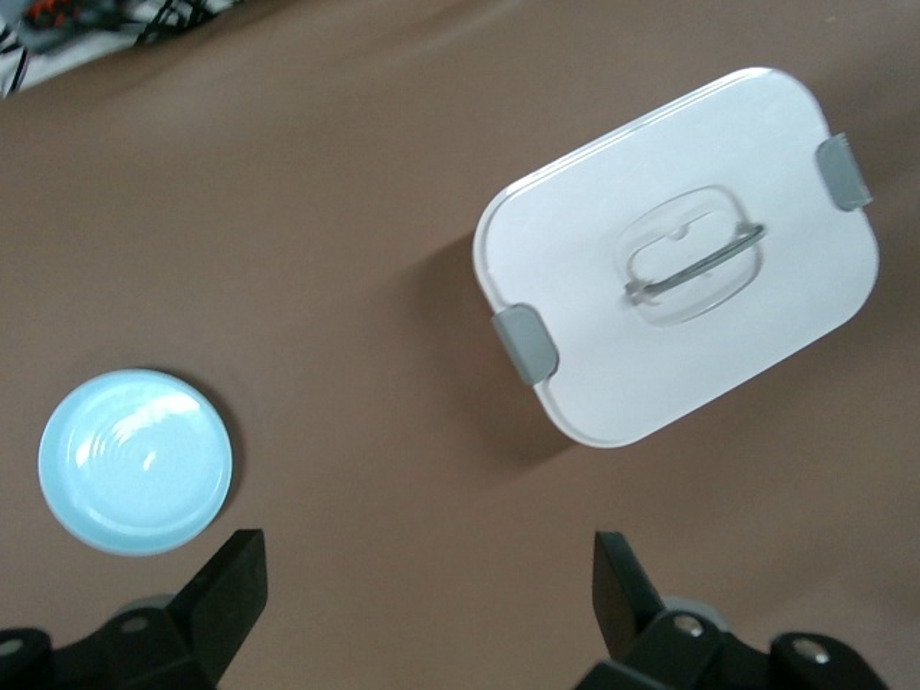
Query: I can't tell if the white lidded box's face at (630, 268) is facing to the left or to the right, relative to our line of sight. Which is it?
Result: to the right
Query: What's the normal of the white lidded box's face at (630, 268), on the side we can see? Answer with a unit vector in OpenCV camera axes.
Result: x=0.10, y=0.05, z=-0.99
